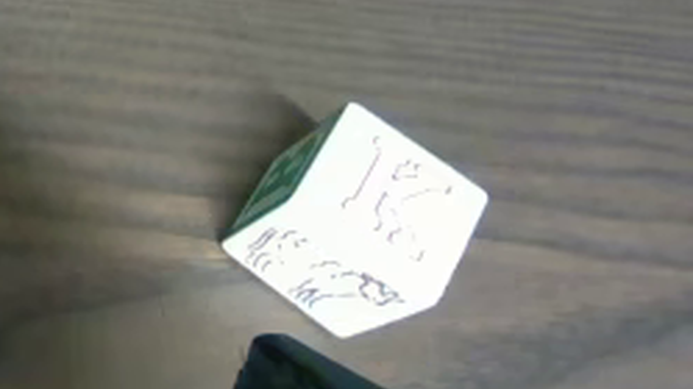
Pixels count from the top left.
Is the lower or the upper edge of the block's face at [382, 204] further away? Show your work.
Normal (right, down, forward): [0.52, -0.31, -0.80]
Result: the upper edge
